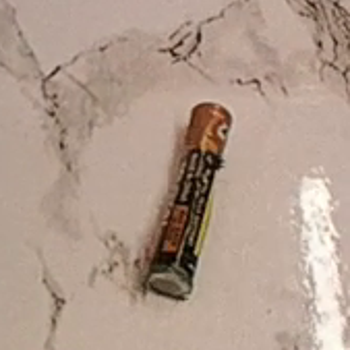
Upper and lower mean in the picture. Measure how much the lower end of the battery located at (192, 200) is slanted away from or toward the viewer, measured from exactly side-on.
Toward the viewer by 29°
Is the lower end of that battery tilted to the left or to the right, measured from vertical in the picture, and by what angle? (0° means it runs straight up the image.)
To the left by 13°
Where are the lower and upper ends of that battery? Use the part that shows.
(167, 296) and (211, 103)
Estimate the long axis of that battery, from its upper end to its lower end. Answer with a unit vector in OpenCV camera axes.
x=-0.21, y=0.84, z=-0.51
